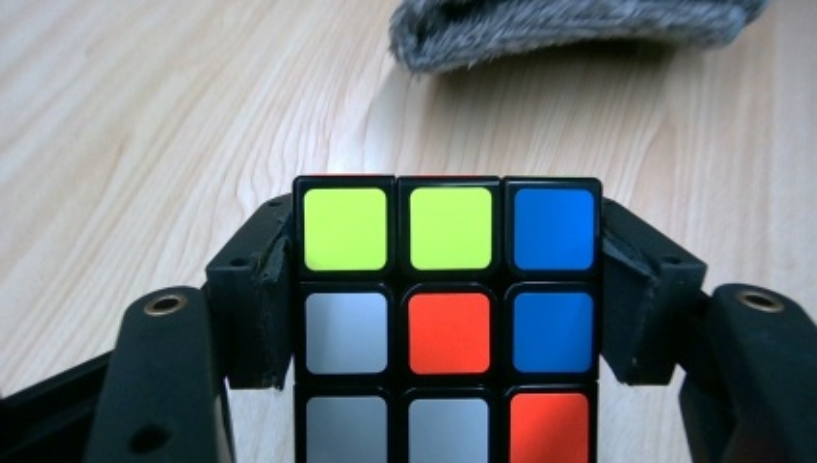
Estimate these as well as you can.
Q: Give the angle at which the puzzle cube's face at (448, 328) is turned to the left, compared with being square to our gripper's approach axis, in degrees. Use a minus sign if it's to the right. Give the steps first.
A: Normal (right, down, forward): (0.00, -0.06, -1.00)
Fingers: (0.00, -0.32, 0.95)
Result: 0
